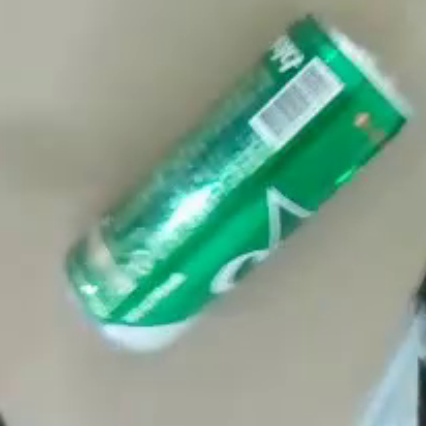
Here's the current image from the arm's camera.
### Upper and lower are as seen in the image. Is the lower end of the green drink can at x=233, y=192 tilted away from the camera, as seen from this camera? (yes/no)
Yes

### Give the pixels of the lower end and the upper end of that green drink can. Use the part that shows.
x=98, y=327 and x=368, y=55

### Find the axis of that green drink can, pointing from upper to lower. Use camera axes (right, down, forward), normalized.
[-0.67, 0.68, 0.29]

